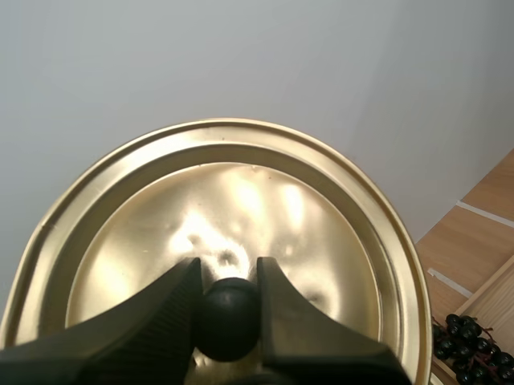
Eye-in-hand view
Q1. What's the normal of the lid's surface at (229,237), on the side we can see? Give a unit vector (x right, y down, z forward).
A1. [0.04, -0.19, -0.98]

